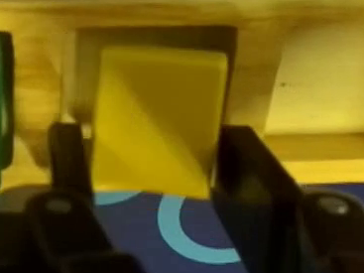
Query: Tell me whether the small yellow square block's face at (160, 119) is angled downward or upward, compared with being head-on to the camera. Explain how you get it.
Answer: Normal (right, down, forward): [0.13, 0.46, -0.88]
Result: downward
